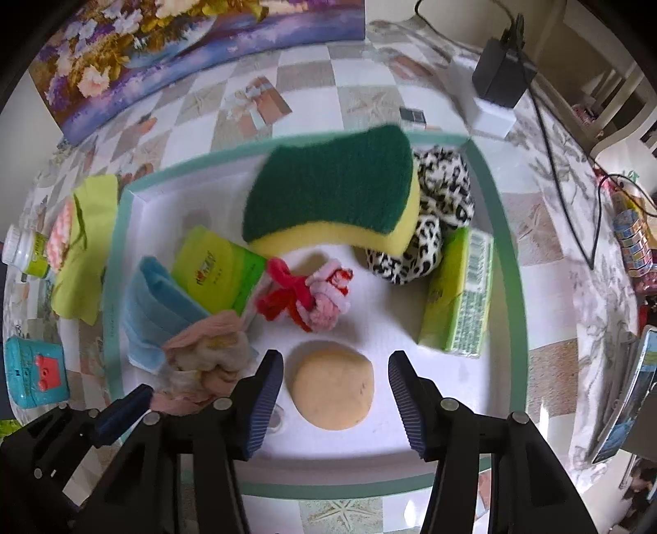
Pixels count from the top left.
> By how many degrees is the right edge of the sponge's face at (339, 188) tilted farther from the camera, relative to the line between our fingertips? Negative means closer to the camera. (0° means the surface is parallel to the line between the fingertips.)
-26
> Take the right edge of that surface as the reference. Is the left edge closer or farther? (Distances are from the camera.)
farther
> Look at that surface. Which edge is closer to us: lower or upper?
the lower edge
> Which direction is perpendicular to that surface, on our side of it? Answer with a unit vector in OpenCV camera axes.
x=-0.45, y=-0.25, z=-0.86
